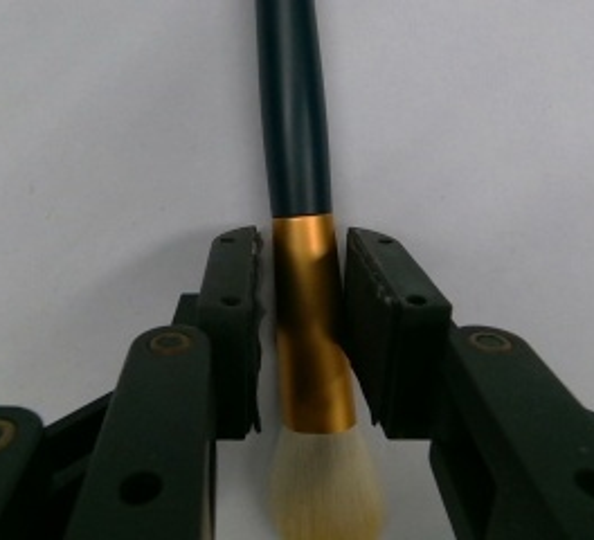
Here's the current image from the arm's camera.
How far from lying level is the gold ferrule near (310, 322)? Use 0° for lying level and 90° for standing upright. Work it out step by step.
Ends: lower (320, 432); upper (299, 216)
Axis, upper to lower (right, down, forward): [0.10, 0.99, 0.12]
Up: [0.07, 0.16, -0.98]
Result: 2 degrees

